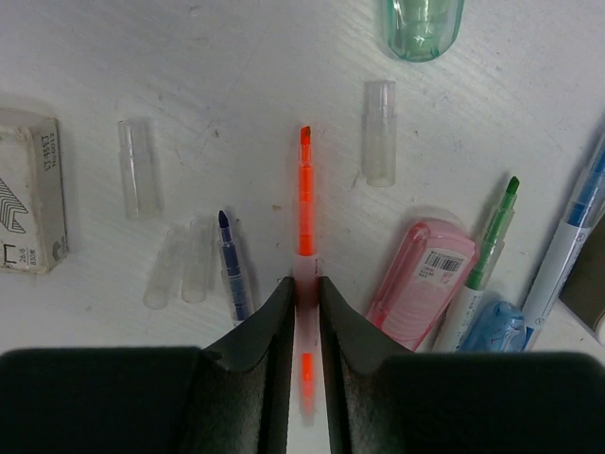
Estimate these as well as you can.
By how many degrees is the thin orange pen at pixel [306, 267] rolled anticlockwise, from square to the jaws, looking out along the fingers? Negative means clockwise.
0
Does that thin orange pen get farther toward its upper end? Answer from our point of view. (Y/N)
N
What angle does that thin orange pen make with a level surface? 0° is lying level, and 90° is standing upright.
4 degrees
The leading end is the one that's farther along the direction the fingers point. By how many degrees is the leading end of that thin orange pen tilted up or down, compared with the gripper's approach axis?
up by 63 degrees
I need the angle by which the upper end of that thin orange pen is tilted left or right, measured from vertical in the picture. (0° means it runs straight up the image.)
0 degrees
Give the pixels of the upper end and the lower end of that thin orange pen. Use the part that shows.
[306, 126] and [306, 417]
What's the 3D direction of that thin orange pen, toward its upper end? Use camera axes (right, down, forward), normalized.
[-0.01, -0.93, -0.38]
